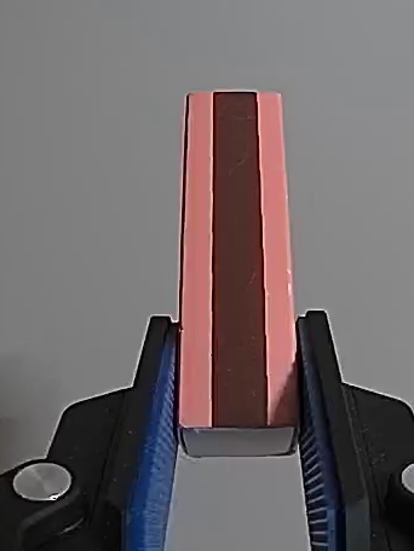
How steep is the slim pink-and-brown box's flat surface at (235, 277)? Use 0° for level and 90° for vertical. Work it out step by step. Normal (right, down, forward): x=-0.03, y=-0.46, z=-0.89
Up: x=-0.23, y=-0.57, z=-0.79
Result: 14°
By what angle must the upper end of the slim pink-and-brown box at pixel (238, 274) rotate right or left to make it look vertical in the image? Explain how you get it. Ends: upper (237, 91); lower (238, 457)
Result: 0°
